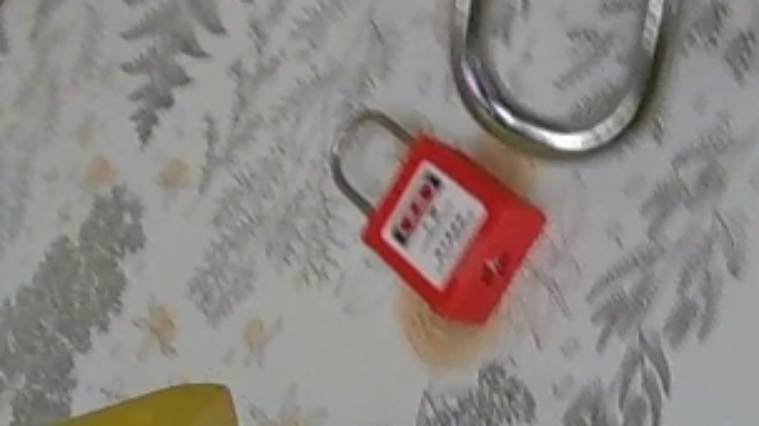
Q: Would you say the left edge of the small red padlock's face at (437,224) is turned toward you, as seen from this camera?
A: no
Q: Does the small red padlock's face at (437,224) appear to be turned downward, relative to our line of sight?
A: no
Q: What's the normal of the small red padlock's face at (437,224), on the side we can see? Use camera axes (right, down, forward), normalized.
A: x=-0.68, y=-0.22, z=-0.70
